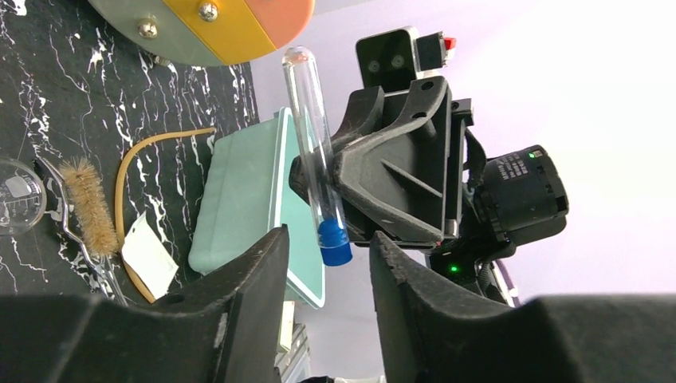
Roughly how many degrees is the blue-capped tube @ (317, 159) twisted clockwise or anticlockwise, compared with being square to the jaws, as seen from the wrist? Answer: Anticlockwise by 12°
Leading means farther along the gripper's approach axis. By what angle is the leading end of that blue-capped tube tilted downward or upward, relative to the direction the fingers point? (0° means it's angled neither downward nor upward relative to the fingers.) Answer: Up by 57°
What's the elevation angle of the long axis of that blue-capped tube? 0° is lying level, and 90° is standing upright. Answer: 3°
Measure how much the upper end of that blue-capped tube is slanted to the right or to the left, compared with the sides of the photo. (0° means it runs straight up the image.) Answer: Left by 11°
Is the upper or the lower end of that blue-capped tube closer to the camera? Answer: Upper
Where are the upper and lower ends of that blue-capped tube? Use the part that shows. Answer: (294, 47) and (338, 265)
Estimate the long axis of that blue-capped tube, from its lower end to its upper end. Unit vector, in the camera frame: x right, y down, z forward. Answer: (-0.17, -0.94, -0.29)
